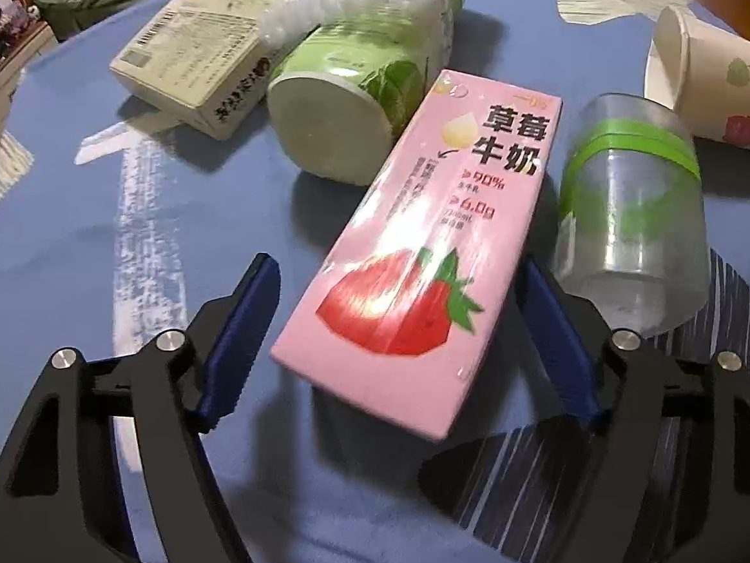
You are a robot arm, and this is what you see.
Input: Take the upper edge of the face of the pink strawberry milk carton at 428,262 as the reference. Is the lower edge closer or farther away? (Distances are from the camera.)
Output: closer
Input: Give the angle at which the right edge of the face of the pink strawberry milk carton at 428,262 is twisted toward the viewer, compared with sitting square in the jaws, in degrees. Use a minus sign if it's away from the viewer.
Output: 8
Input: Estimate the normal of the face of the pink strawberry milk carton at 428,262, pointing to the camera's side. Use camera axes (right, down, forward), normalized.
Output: x=-0.16, y=-0.33, z=-0.93
